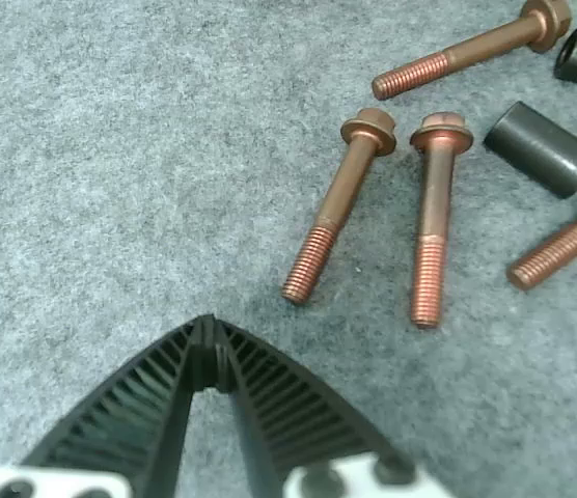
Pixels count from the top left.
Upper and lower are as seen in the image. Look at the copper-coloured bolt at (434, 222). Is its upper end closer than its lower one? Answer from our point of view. No.
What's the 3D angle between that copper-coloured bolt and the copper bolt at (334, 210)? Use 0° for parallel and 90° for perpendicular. 15 deg.
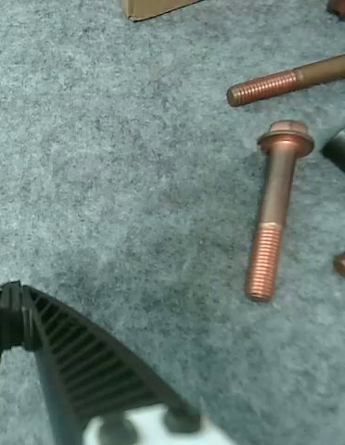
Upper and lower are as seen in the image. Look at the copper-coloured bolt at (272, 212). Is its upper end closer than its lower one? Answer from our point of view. No.
